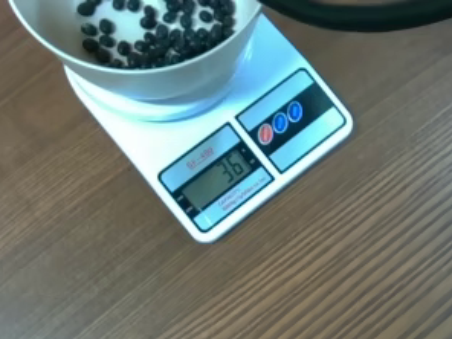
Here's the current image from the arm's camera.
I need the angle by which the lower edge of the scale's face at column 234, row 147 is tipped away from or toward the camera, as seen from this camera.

toward by 20°

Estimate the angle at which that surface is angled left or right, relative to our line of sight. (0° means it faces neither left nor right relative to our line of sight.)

right by 3°

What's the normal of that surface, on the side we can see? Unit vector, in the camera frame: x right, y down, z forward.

[0.03, -0.30, -0.95]

